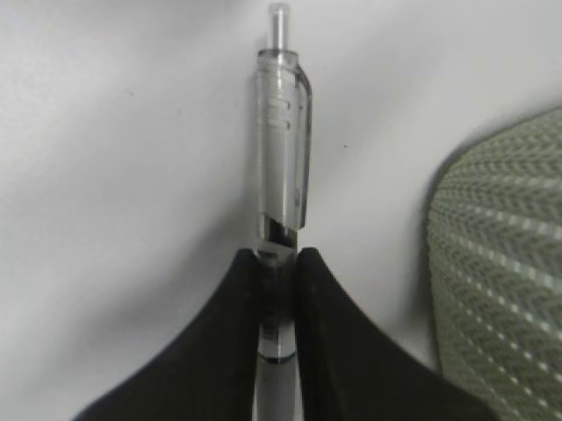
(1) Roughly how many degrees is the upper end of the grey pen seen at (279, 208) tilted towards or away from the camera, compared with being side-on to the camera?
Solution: Towards by 16 deg
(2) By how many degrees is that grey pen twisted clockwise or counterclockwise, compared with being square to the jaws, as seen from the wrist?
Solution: Clockwise by 2 deg
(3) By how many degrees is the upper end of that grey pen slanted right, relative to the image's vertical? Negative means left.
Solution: 2
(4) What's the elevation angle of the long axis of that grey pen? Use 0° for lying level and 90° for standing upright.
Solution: 3 deg
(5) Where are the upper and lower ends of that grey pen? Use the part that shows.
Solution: (286, 3) and (272, 420)
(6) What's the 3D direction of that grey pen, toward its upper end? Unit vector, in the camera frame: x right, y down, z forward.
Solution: x=0.03, y=-0.97, z=-0.23
